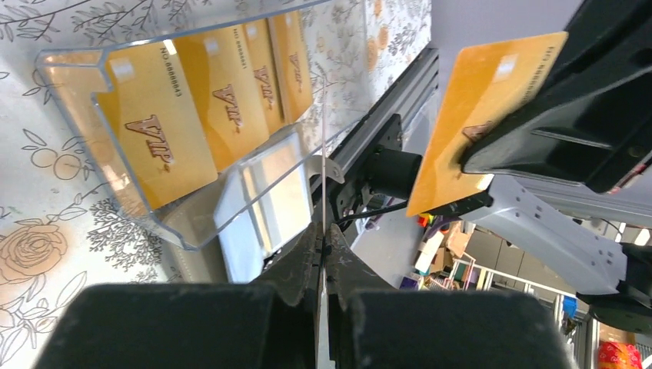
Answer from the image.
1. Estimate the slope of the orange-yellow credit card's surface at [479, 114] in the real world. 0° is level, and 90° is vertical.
36°
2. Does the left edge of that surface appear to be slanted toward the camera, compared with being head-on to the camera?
Yep
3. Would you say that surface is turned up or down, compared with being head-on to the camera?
Down
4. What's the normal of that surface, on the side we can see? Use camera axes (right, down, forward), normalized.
x=0.42, y=0.64, z=-0.64
